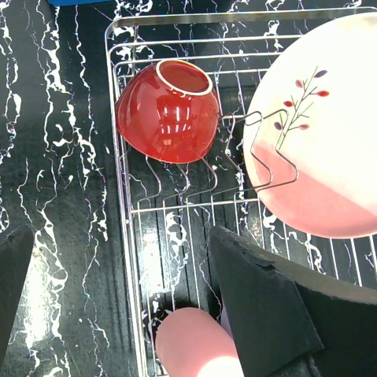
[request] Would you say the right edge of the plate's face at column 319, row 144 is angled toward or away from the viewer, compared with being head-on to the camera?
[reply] toward
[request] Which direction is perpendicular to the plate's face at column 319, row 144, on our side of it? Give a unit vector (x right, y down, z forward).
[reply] (-0.77, 0.01, -0.64)
